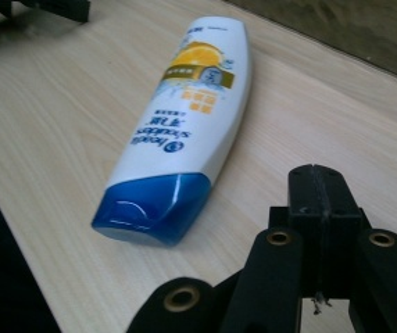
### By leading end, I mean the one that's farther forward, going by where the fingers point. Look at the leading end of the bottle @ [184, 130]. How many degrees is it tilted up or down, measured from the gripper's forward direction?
Up by 44°.

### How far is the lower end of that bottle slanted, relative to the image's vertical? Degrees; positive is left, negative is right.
23

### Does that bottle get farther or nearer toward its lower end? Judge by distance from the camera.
Nearer.

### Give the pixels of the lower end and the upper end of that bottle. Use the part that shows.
[135, 245] and [234, 17]

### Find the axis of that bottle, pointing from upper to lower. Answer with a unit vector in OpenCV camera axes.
[-0.32, 0.86, -0.39]

